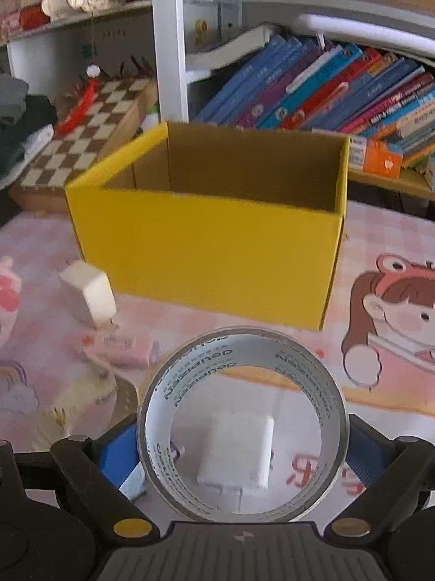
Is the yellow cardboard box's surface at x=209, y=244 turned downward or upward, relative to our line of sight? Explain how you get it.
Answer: Normal (right, down, forward): [-0.29, 0.64, -0.71]
Result: down
